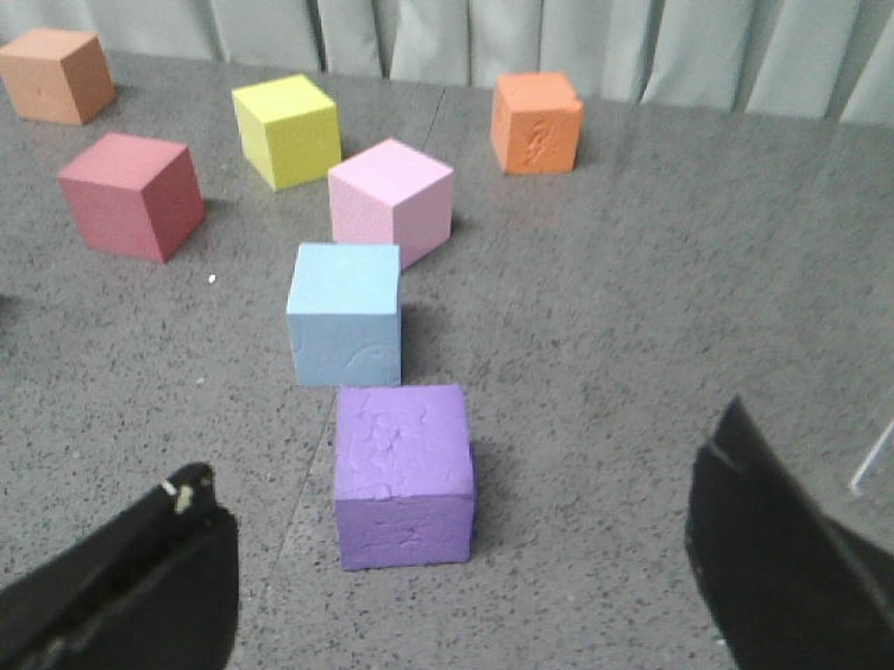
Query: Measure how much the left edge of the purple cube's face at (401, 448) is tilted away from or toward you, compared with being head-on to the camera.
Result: 1° toward.
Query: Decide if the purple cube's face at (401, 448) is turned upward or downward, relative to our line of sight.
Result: Up.
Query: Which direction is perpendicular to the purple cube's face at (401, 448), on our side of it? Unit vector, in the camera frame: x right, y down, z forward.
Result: (0.06, -0.72, -0.69)
